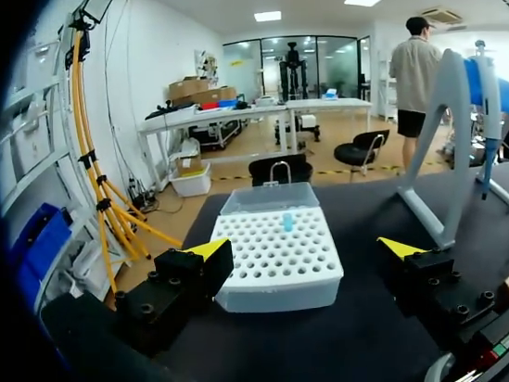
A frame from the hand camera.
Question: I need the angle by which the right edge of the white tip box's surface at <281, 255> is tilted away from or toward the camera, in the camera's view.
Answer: 5 deg toward the camera

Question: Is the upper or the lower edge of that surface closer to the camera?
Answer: The lower edge

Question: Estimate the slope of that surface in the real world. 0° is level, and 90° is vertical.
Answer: 3 deg

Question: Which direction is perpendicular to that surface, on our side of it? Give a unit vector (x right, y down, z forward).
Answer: x=-0.12, y=-0.84, z=-0.52

